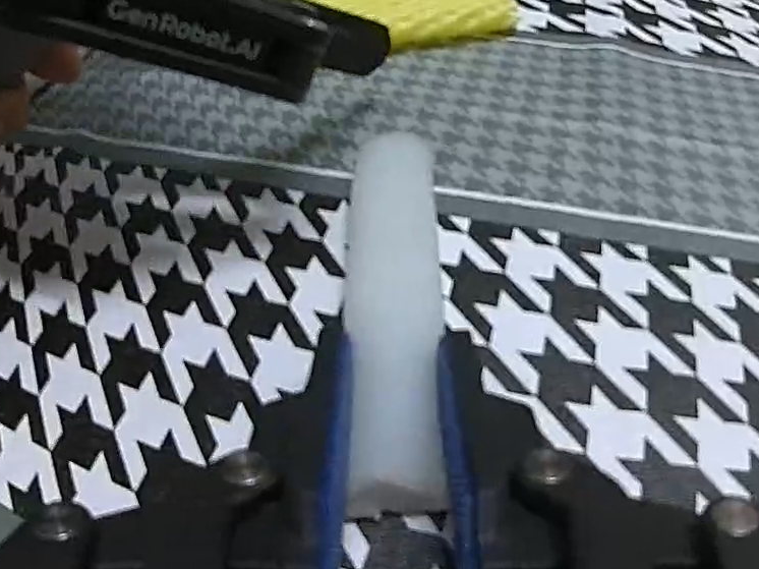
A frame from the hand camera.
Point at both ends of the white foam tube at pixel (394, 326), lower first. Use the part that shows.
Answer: (401, 517) and (387, 133)
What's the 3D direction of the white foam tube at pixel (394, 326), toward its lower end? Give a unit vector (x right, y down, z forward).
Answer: x=0.01, y=0.70, z=-0.71
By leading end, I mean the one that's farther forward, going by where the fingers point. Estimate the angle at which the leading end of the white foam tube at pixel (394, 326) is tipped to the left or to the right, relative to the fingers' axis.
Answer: 2° left
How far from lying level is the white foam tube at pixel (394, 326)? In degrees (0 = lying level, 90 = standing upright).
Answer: 3°
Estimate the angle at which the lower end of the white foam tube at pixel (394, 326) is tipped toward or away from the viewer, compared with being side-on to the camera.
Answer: 47° toward
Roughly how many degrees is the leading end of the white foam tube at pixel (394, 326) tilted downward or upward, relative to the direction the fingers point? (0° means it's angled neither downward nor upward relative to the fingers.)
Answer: 21° up
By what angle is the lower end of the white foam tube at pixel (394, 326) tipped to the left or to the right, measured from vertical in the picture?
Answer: 2° right
